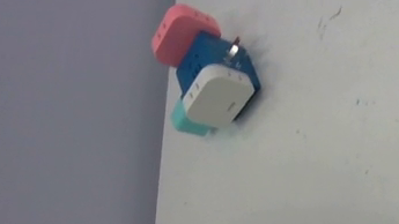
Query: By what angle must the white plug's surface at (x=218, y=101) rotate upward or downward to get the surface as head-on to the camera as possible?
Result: Turn it upward by 47°.
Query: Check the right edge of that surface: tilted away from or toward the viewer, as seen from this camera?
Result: Away from the viewer.
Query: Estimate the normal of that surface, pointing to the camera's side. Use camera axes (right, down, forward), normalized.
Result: (0.22, 0.72, -0.65)
